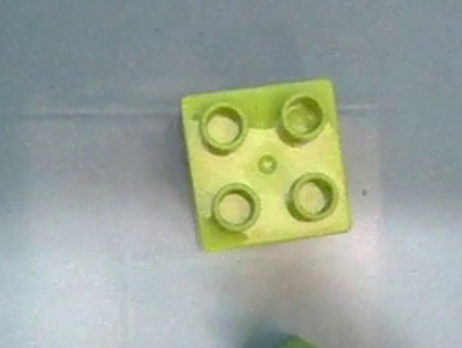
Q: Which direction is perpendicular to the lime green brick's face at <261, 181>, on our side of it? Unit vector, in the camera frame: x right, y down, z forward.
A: [0.07, -0.10, -0.99]
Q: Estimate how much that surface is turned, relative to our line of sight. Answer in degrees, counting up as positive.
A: 5
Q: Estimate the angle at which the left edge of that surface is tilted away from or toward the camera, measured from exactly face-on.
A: Toward by 7°.
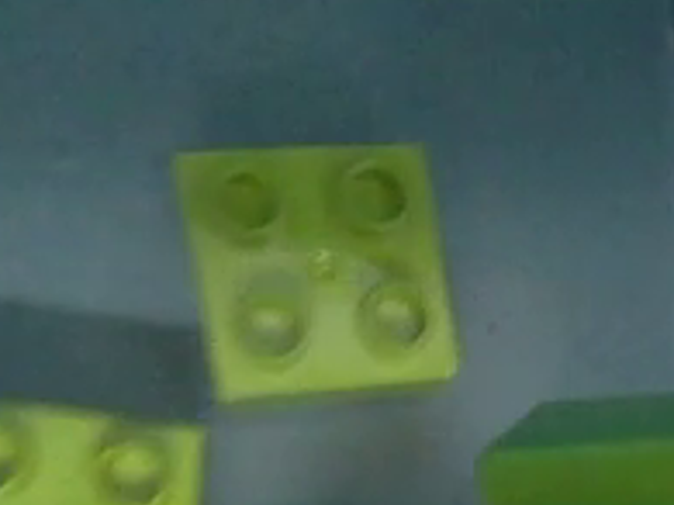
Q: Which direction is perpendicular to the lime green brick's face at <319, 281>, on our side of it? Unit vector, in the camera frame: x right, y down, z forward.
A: [0.05, -0.16, -0.99]
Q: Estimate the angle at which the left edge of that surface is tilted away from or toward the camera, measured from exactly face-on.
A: Toward by 2°.
